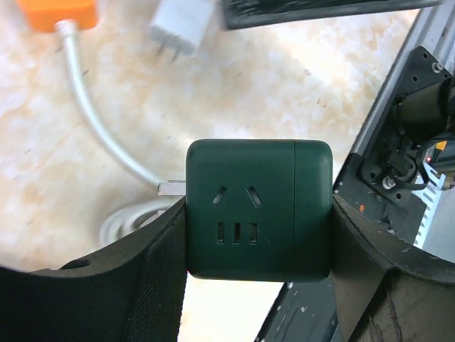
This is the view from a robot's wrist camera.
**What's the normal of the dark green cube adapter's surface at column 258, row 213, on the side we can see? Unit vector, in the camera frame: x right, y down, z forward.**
(-0.10, 0.00, -1.00)

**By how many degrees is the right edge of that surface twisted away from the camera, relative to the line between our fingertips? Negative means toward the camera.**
0

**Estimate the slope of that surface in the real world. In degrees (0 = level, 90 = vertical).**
24°

